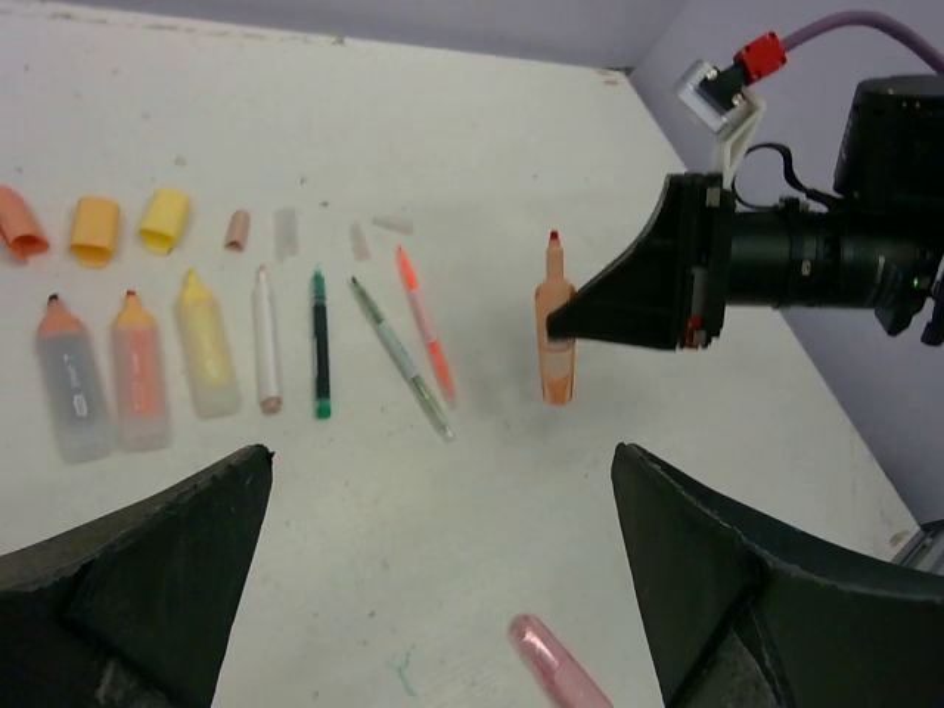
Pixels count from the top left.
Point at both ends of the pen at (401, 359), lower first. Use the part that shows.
(451, 439) and (351, 278)
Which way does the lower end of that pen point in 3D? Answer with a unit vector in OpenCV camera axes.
(0.53, 0.82, -0.19)
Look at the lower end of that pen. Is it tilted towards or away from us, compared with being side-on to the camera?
Towards us.
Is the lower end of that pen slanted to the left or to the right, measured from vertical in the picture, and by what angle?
To the right by 32 degrees.
